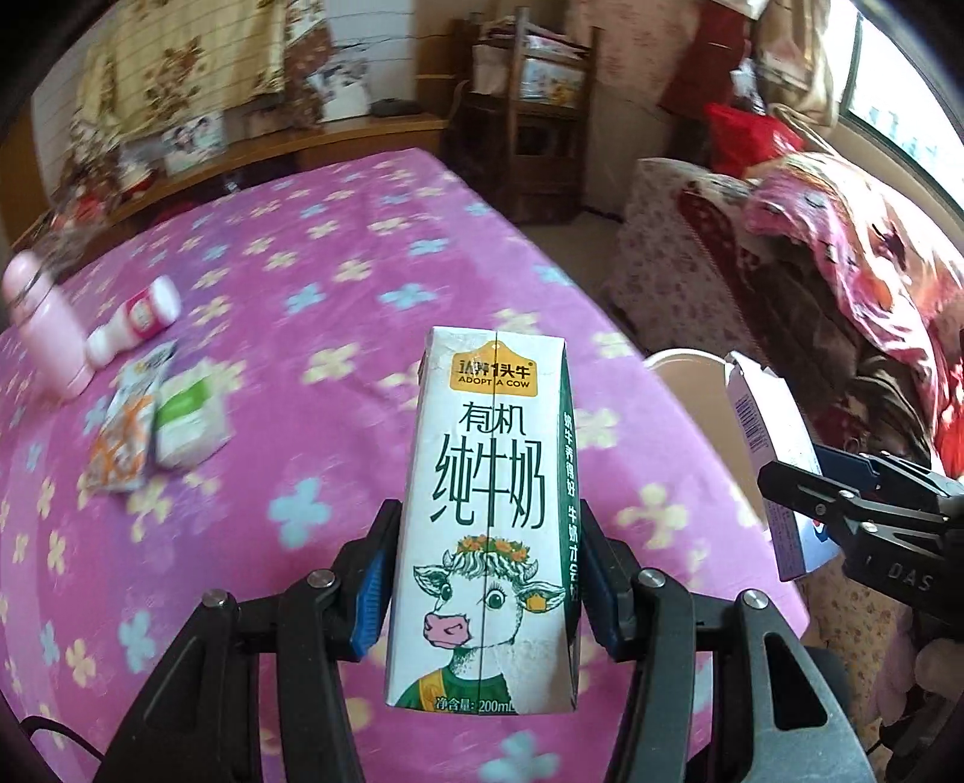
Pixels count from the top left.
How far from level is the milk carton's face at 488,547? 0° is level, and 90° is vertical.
7 deg
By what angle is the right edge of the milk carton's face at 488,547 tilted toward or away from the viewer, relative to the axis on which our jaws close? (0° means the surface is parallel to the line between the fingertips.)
Away by 2 deg
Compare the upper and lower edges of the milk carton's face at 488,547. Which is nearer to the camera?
Lower
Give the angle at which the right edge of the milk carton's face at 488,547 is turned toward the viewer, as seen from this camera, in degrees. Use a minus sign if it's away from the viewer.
-4
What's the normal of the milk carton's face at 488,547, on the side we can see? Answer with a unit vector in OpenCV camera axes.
(0.04, -0.53, -0.84)
